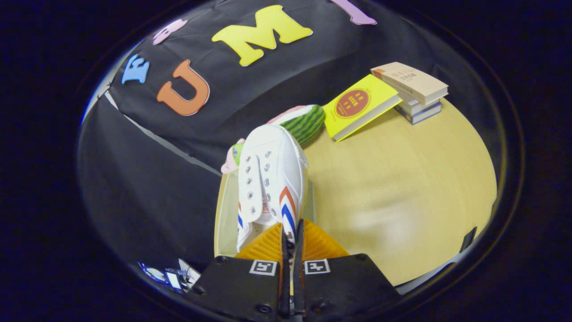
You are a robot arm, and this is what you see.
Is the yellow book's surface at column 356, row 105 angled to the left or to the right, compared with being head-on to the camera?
Left.
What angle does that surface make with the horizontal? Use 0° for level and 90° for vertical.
21°.
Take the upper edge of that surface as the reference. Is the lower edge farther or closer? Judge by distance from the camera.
Closer.
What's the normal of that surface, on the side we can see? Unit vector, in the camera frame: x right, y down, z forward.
[-0.79, -0.33, -0.51]
